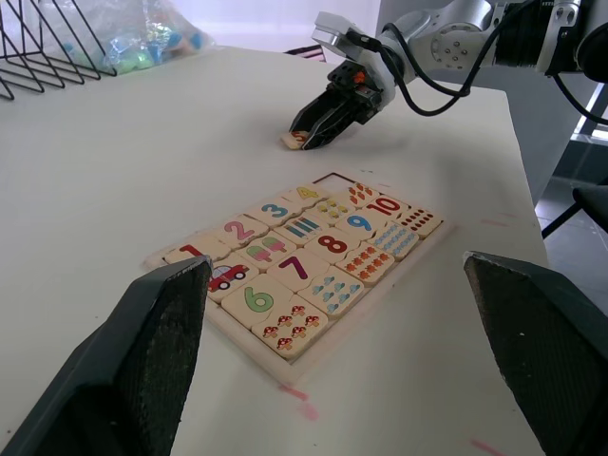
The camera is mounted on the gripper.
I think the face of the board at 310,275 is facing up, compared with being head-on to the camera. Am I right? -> yes
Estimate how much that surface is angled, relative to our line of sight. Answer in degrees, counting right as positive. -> 7
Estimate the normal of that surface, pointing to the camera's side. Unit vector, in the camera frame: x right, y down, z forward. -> [0.08, -0.80, -0.59]
